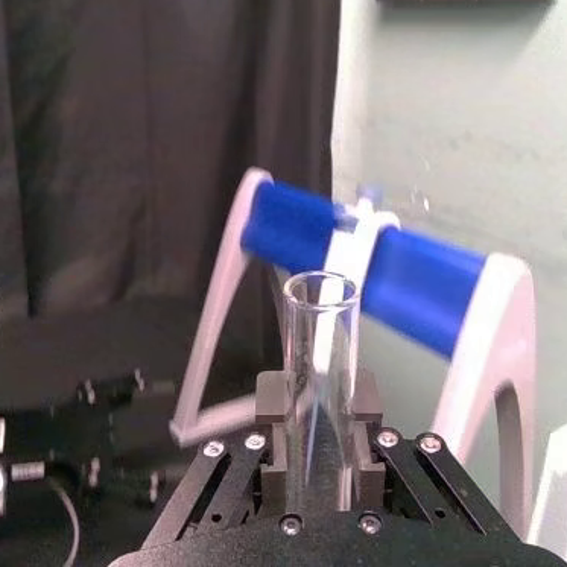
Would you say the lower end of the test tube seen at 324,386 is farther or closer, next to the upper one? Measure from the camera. Farther.
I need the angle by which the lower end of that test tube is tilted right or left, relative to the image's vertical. 3 degrees left.
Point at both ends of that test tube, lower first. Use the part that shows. 317,513 and 330,271
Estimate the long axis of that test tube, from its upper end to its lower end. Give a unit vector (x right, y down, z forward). [-0.03, 0.93, 0.36]
